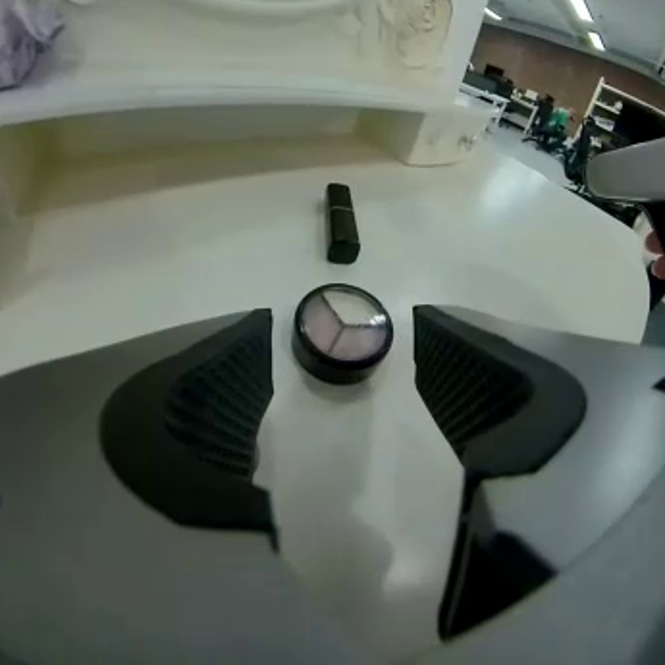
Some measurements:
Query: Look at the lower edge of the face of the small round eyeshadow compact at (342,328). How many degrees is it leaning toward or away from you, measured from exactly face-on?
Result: 31 degrees toward
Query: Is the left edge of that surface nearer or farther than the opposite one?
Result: nearer
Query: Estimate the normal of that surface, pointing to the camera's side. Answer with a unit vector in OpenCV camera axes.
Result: (0.17, -0.49, -0.85)
